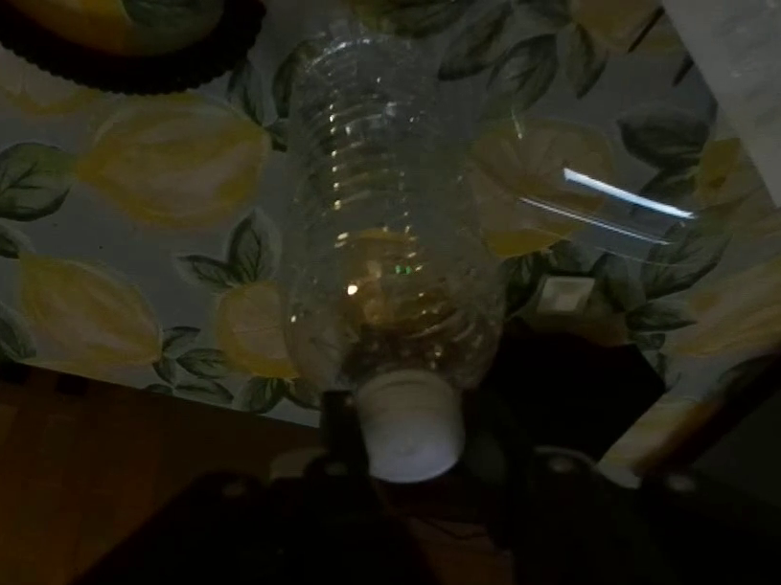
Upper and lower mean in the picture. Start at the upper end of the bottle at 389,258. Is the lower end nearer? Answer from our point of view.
yep

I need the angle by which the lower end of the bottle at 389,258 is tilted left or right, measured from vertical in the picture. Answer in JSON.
{"direction": "right", "degrees": 8}

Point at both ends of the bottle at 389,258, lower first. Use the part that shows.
421,480 and 355,20

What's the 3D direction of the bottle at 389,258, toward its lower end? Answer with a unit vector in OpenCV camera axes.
(0.11, 0.74, -0.67)

